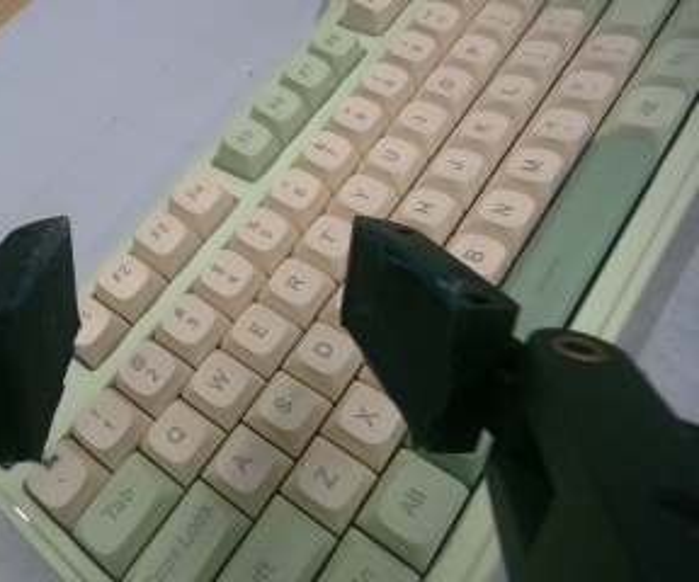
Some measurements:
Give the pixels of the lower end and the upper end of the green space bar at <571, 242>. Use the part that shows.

<518, 336> and <631, 136>

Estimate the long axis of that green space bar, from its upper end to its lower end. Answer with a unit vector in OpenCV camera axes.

(-0.50, 0.74, -0.45)

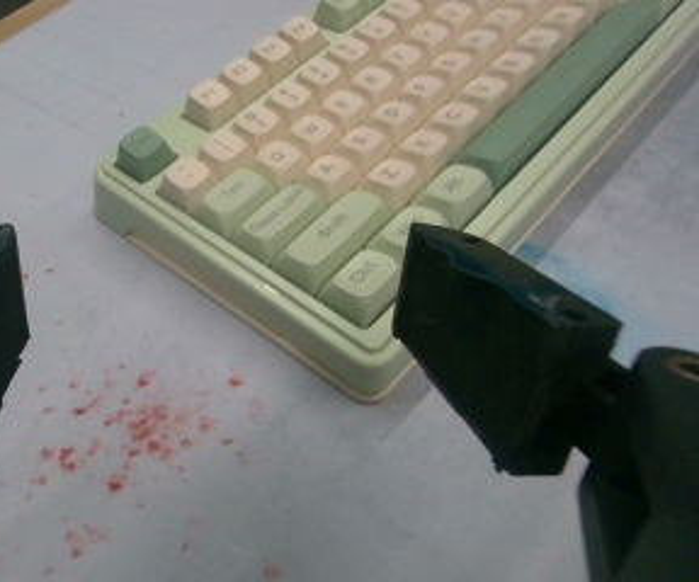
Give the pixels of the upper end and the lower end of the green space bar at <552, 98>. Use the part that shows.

<650, 0> and <476, 175>

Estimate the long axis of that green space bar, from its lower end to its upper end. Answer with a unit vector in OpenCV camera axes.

(0.60, -0.63, 0.49)

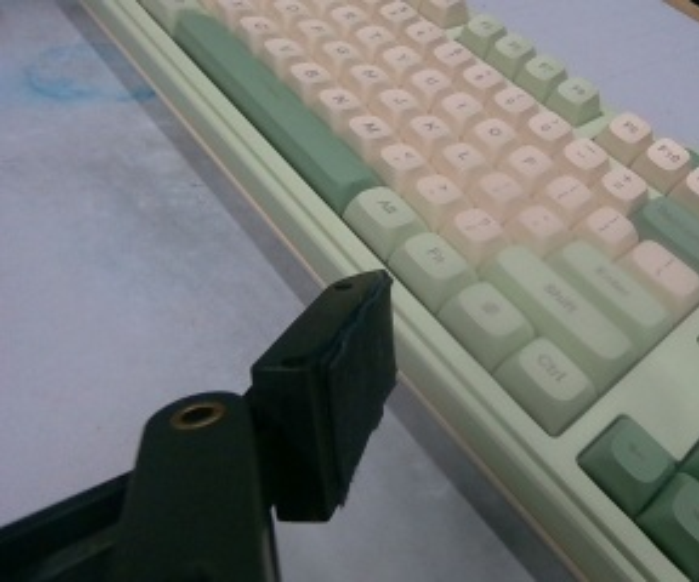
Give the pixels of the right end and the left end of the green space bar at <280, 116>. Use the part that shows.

<363, 199> and <180, 16>

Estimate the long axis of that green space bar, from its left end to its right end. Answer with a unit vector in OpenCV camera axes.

(0.55, 0.64, -0.53)

